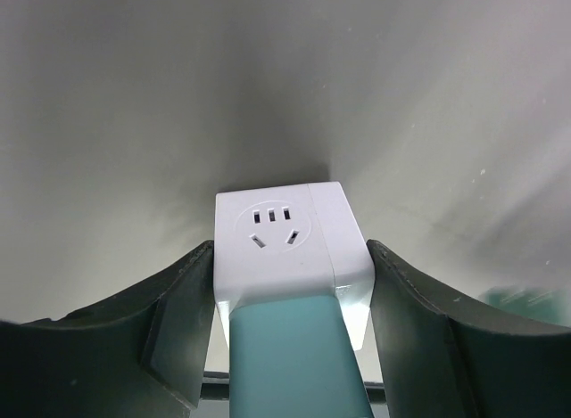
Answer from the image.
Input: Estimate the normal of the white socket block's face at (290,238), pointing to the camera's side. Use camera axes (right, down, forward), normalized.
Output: [0.01, -0.72, -0.69]
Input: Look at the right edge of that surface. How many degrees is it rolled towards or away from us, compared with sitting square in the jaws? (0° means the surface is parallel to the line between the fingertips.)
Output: Away from us by 2°.
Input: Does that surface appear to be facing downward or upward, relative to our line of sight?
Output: Upward.
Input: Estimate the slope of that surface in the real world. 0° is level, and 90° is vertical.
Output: 86°.
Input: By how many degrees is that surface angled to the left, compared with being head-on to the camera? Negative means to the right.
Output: -2
